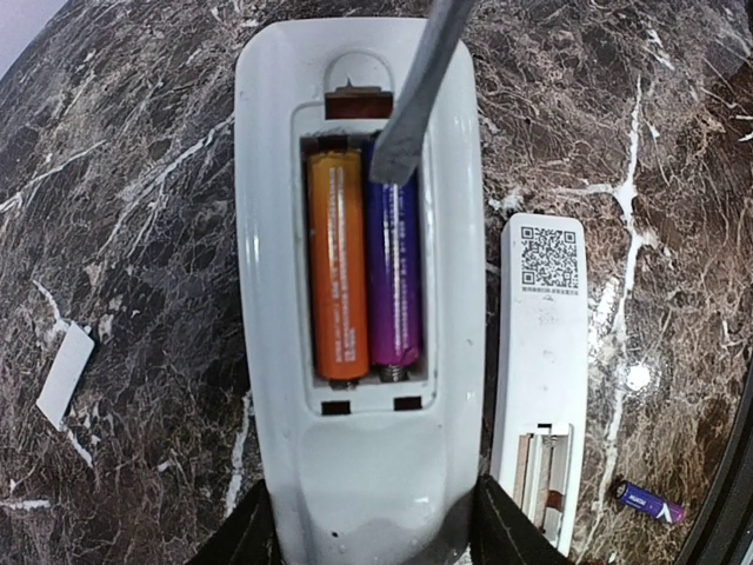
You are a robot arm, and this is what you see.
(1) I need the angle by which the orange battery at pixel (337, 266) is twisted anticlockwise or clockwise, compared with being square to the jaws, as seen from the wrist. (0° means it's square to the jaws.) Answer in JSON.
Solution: {"direction": "anticlockwise", "degrees": 2}
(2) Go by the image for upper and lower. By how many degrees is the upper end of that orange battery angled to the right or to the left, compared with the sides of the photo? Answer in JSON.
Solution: {"direction": "left", "degrees": 3}
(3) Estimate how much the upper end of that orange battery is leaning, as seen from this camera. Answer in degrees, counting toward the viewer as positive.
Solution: 2
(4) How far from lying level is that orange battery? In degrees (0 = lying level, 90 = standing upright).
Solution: 19°.
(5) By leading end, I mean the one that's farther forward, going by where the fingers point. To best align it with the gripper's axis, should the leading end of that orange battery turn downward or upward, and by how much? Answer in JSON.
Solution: {"turn": "down", "degrees": 70}
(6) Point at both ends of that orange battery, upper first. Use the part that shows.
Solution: (332, 152) and (343, 380)
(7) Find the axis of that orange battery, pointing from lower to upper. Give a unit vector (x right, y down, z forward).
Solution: (-0.05, -1.00, -0.07)
